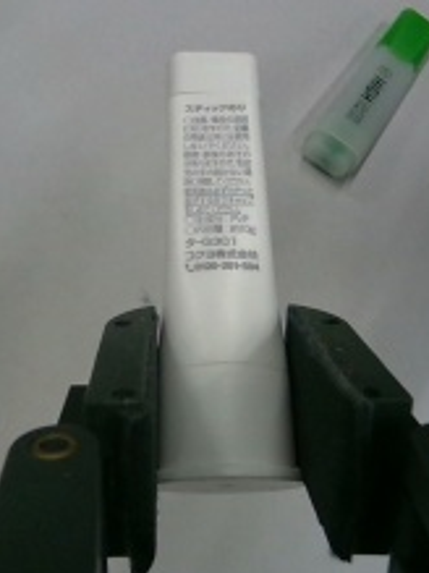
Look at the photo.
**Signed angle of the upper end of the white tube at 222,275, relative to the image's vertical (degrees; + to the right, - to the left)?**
-3

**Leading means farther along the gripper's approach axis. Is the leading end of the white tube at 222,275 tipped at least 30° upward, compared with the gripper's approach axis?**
Yep

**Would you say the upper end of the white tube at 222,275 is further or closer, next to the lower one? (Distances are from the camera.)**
Further

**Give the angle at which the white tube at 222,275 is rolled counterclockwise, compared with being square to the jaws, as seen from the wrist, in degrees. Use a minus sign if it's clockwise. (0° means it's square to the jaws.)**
1

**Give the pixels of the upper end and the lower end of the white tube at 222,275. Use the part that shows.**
211,50 and 232,490

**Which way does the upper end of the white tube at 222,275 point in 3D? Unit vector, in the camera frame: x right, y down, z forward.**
[-0.04, -0.91, 0.41]

